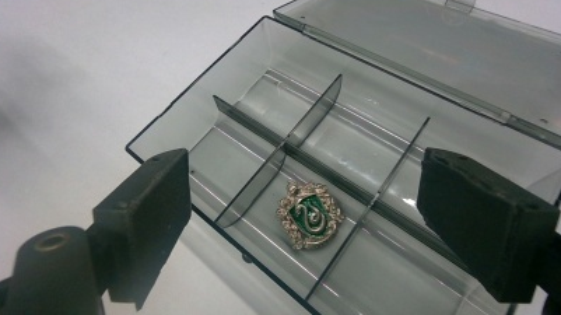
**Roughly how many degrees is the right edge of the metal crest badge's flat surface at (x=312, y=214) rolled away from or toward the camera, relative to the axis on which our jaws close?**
Away by 7°

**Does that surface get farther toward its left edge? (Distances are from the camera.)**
Nope

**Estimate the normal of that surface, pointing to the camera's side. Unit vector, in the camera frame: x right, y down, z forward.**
x=0.15, y=-0.15, z=-0.98

